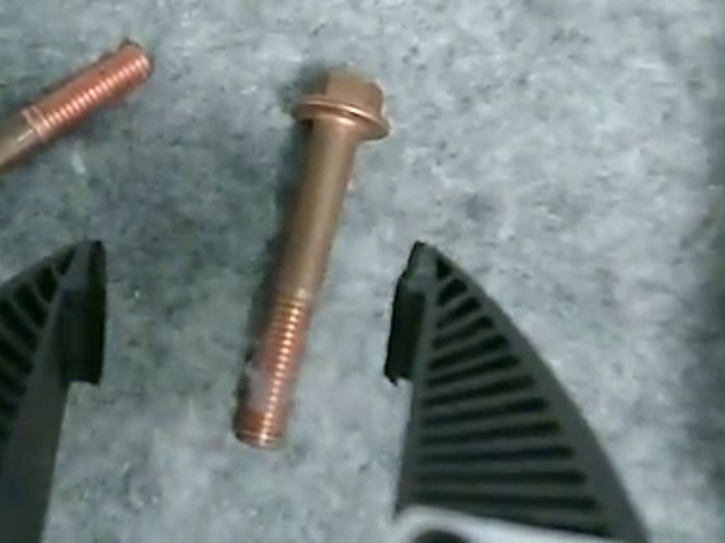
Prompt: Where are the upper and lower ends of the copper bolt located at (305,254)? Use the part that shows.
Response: (354,74) and (253,445)

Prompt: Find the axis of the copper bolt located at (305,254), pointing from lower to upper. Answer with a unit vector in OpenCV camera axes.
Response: x=0.26, y=-0.96, z=0.13

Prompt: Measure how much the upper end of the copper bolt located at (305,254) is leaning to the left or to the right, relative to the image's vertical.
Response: 15° right.

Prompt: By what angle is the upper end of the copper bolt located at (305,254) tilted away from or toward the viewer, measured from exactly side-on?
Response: 8° away.

